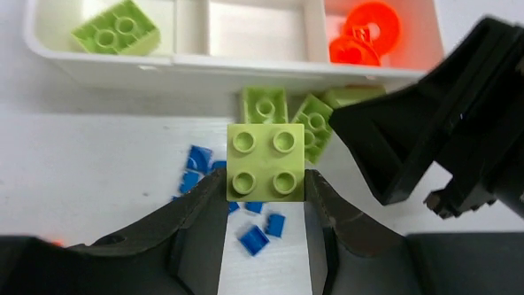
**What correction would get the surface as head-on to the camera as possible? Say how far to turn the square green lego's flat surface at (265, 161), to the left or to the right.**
Turn it 6° right

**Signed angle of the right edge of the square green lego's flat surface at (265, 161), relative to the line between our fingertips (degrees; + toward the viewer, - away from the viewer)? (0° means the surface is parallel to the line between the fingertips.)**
3

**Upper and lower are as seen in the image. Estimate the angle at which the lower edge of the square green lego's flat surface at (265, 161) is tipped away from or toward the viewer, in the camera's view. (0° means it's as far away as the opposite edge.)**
1° toward

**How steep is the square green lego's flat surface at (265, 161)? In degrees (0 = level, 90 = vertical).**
22°

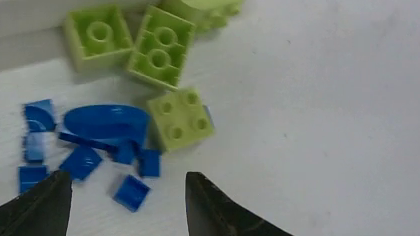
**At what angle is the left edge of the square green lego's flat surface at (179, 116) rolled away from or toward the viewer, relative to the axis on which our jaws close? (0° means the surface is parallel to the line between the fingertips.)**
12° toward

